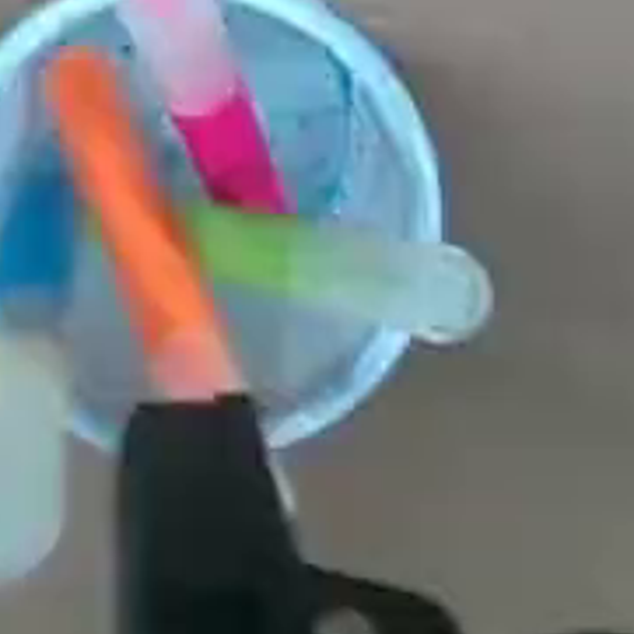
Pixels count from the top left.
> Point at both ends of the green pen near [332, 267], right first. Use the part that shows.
[492, 304] and [178, 232]
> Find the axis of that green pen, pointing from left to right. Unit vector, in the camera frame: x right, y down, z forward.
x=0.86, y=0.21, z=-0.46
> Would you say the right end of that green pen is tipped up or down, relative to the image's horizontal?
down
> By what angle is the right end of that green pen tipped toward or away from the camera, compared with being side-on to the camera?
toward by 27 deg
